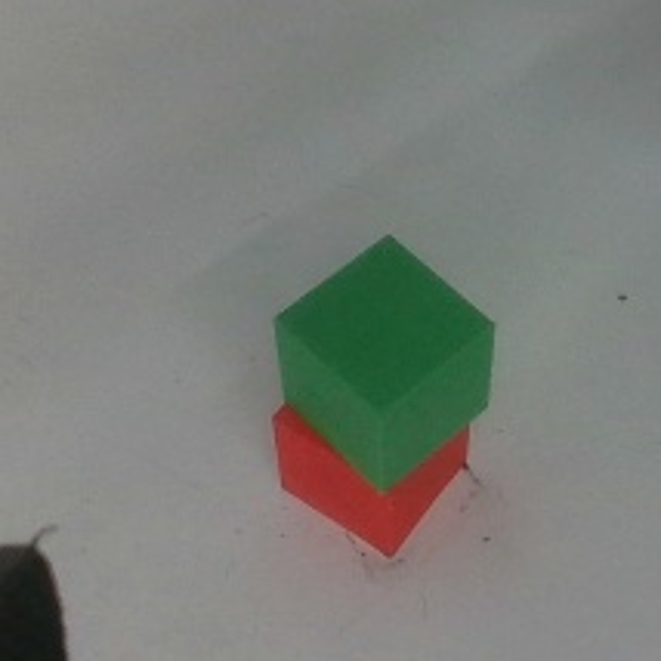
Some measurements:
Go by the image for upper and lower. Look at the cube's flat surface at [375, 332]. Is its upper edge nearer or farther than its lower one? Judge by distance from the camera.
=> farther
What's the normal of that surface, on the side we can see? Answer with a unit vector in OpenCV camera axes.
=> [0.05, -0.49, -0.87]
